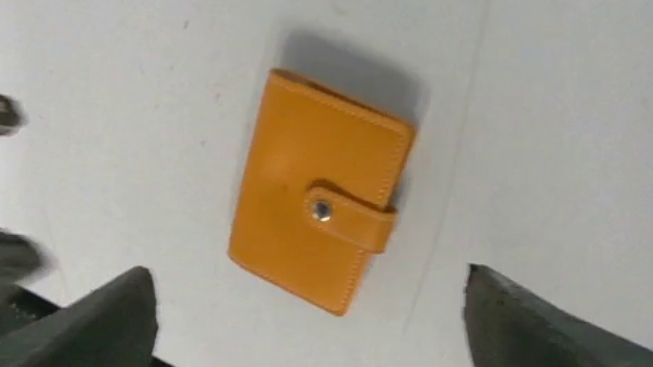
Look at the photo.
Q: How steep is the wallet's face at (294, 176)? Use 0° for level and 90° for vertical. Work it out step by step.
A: Normal (right, down, forward): x=-0.44, y=0.21, z=-0.87
Up: x=-0.43, y=0.26, z=-0.86
Result: 3 deg
